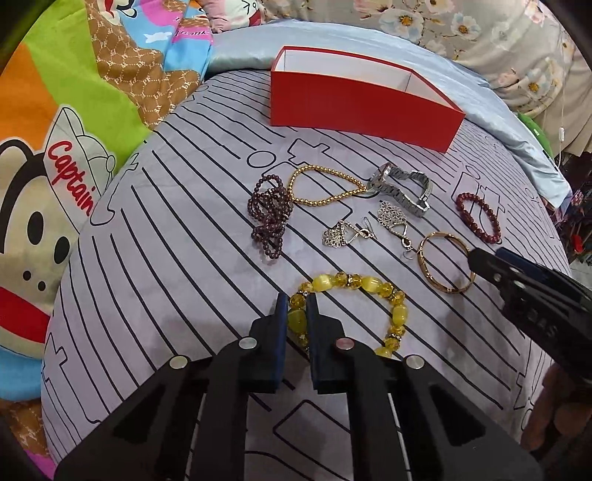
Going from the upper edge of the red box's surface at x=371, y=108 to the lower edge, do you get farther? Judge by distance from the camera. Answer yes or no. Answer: yes
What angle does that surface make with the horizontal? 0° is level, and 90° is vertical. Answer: 90°
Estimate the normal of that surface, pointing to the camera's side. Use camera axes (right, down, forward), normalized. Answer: (-0.03, 0.86, -0.50)
